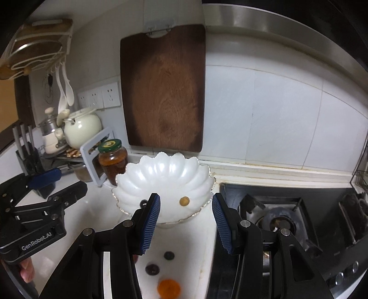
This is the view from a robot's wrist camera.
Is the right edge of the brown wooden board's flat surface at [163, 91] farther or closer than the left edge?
closer
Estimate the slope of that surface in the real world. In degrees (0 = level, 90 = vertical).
88°
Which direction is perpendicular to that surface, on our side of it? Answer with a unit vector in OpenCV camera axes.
x=-0.24, y=0.45, z=-0.86
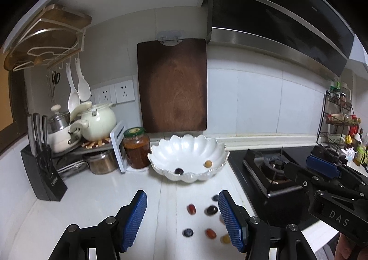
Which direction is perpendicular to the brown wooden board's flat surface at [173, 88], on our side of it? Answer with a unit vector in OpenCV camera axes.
x=0.04, y=0.33, z=-0.95
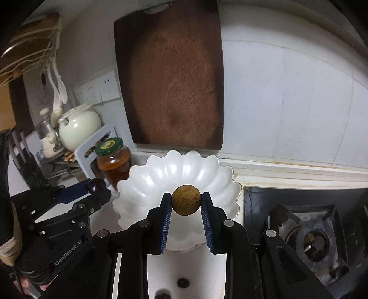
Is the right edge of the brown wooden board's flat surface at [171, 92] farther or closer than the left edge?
closer
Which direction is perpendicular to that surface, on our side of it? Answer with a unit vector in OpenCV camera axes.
x=-0.30, y=0.52, z=-0.80
